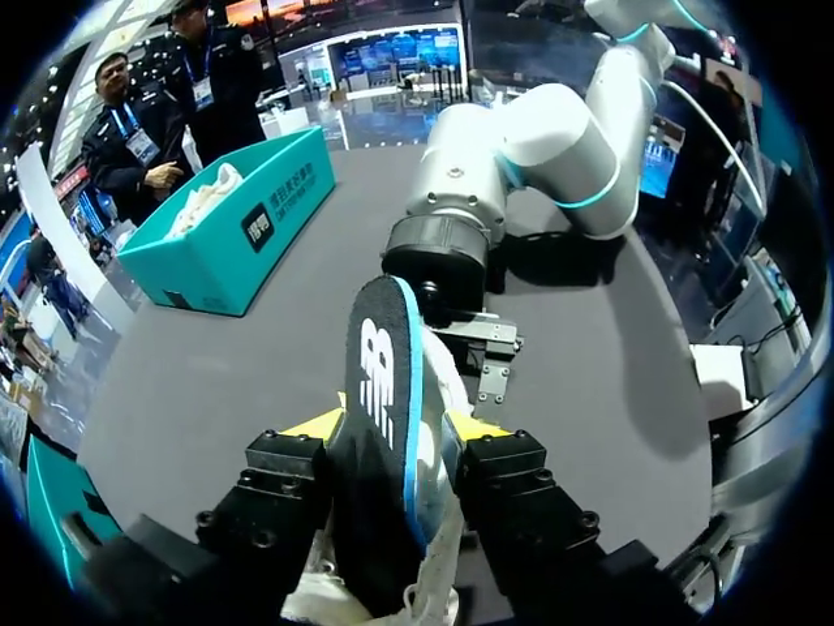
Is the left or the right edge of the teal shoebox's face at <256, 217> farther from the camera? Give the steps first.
Normal (right, down, forward): (0.98, 0.10, -0.16)
Result: Right

